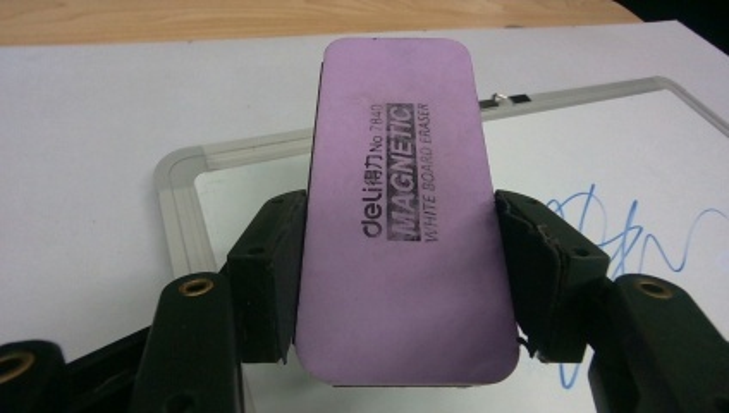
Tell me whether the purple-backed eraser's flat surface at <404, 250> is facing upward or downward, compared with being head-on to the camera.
Upward.
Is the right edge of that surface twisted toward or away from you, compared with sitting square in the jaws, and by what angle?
0 degrees.
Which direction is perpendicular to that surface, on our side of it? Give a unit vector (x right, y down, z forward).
(0.00, -0.34, -0.94)
